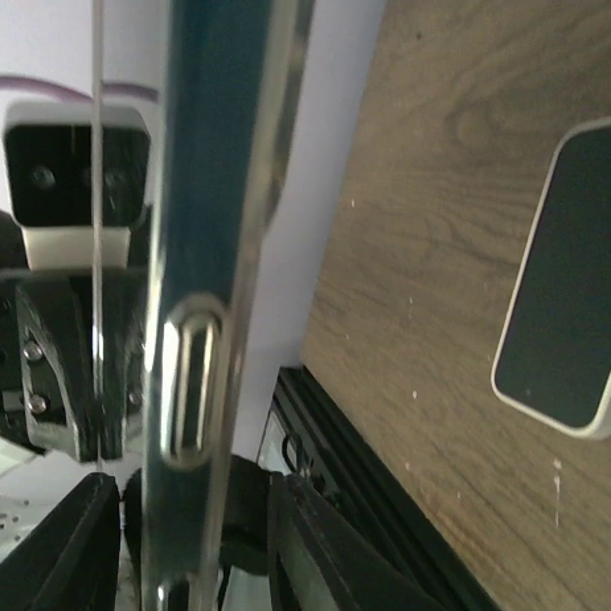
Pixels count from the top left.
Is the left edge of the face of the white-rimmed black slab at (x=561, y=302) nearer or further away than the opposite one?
Further away.
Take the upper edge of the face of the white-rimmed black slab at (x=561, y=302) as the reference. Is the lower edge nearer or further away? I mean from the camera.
Nearer.
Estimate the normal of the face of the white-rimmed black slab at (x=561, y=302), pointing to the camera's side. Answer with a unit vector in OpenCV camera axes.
(-0.93, -0.16, -0.33)
